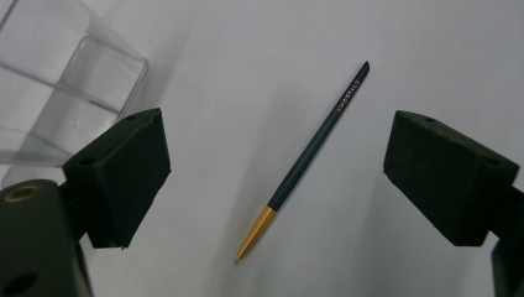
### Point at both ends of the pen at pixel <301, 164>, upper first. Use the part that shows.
<369, 63> and <235, 263>

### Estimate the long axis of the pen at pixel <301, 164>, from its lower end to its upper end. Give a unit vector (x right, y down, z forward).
(0.56, -0.82, 0.07)

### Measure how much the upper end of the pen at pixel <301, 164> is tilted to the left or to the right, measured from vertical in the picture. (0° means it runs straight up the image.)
right by 34 degrees

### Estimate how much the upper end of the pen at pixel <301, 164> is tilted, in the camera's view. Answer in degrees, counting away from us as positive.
7

